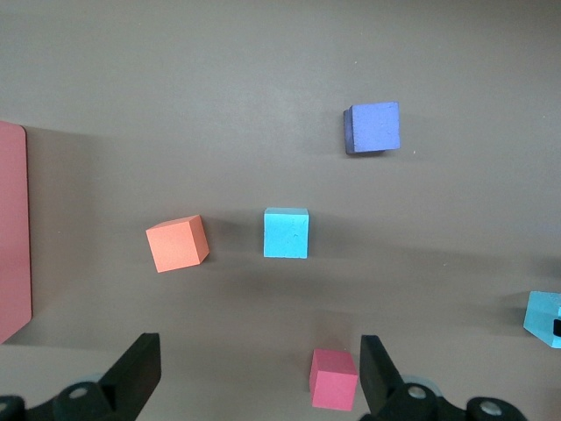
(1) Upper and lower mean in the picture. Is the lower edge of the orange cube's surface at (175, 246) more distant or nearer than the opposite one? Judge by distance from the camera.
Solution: More distant
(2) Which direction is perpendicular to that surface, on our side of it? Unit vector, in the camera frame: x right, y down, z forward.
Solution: (0.02, 0.13, -0.99)
